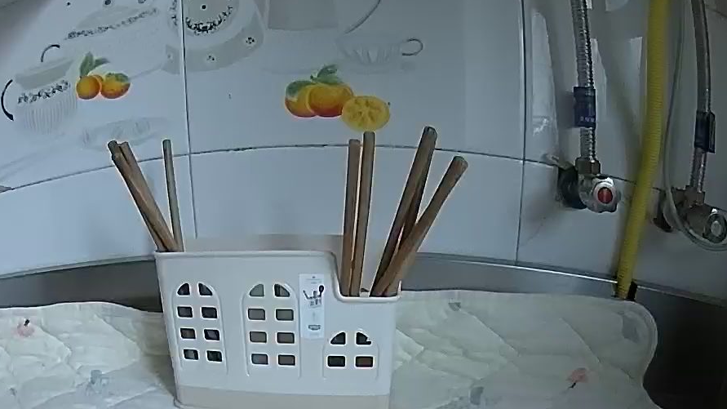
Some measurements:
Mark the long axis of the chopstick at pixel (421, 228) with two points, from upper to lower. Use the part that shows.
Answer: (463, 158) and (378, 299)
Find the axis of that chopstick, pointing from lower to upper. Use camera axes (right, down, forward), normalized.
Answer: [0.37, -0.78, -0.50]
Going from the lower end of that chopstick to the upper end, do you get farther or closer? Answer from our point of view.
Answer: closer
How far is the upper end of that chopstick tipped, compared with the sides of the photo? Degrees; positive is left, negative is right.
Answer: -31
